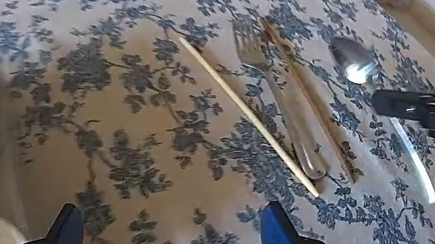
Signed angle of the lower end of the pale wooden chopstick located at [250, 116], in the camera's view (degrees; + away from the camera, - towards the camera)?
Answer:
-25
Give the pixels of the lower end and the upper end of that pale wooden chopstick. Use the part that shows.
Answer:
[317, 197] and [180, 37]
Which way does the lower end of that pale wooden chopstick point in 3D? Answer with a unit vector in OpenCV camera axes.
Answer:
(0.56, 0.71, -0.43)
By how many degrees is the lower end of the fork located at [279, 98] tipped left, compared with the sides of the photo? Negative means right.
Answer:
-28
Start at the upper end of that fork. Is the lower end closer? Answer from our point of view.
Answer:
yes
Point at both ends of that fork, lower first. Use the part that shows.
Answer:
[320, 178] and [235, 21]
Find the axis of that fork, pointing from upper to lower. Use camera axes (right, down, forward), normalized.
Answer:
(0.30, 0.78, -0.56)
